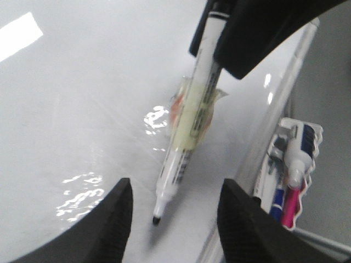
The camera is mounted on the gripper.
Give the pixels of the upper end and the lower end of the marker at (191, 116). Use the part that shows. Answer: (226, 3) and (156, 225)
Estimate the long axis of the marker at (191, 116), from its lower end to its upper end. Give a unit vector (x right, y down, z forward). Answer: [0.27, -0.91, -0.32]
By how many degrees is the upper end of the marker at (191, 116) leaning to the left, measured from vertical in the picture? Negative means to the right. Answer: -17
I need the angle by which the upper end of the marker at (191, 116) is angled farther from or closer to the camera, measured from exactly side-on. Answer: 18 deg closer.
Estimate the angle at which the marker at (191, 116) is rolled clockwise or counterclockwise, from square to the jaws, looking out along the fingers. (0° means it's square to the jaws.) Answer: 13 deg CW.
